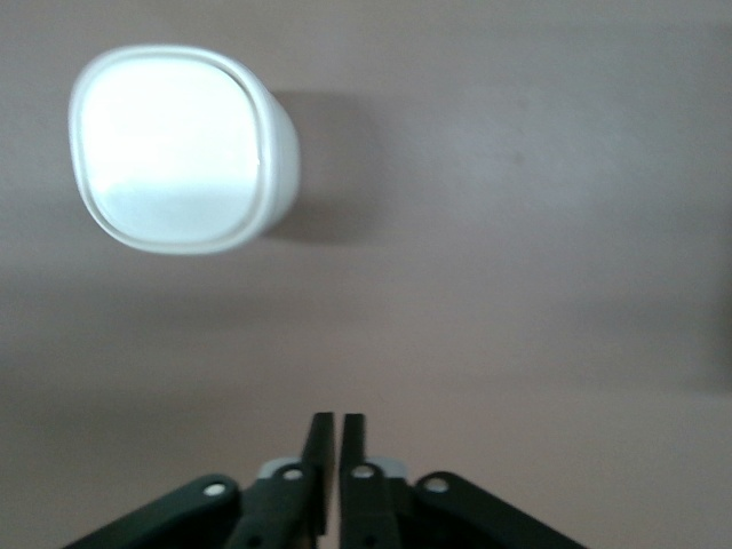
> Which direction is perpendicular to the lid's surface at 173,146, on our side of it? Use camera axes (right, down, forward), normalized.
(0.00, 0.28, -0.96)
